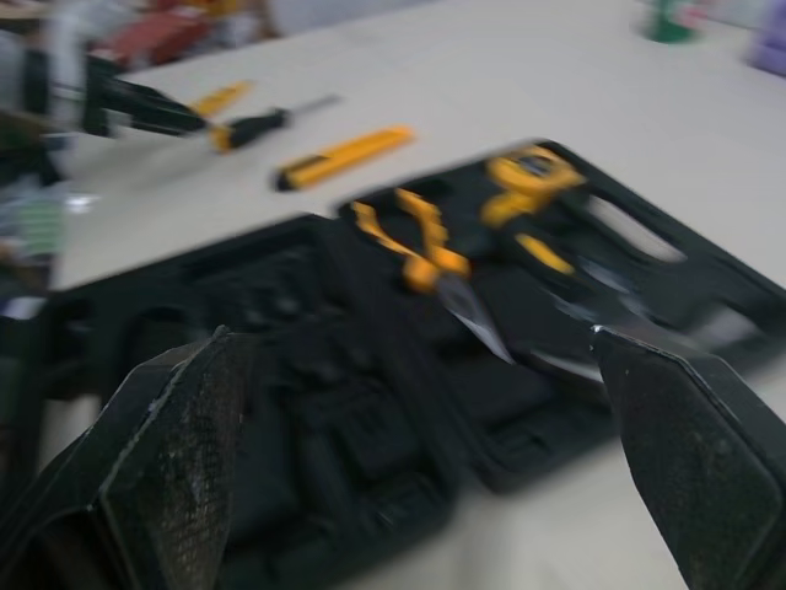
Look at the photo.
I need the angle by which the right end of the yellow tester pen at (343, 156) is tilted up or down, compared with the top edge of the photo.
22 degrees up

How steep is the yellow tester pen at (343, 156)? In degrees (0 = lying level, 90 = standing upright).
4 degrees

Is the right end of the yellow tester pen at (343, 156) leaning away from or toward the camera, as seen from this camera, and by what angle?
25 degrees away

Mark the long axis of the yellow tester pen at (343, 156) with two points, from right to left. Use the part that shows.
(411, 129) and (275, 184)

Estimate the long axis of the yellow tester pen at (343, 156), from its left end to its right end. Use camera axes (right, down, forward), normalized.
(0.80, -0.45, 0.38)

